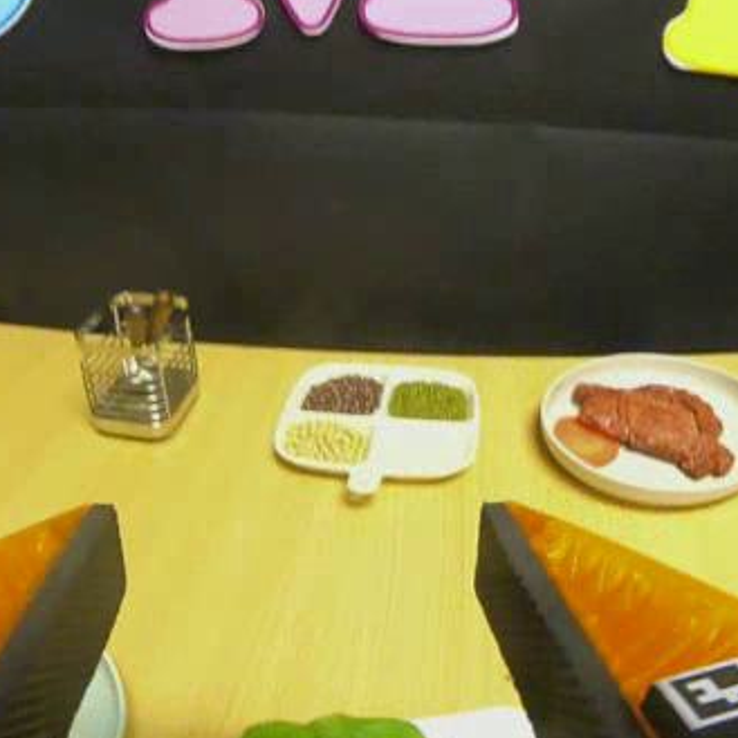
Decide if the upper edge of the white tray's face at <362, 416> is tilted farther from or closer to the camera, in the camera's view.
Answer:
Farther.
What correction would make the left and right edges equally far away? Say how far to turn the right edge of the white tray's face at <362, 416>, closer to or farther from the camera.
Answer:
Turn it 3° farther from the camera.
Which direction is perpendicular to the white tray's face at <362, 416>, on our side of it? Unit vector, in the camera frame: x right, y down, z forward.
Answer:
[-0.03, -0.83, -0.56]
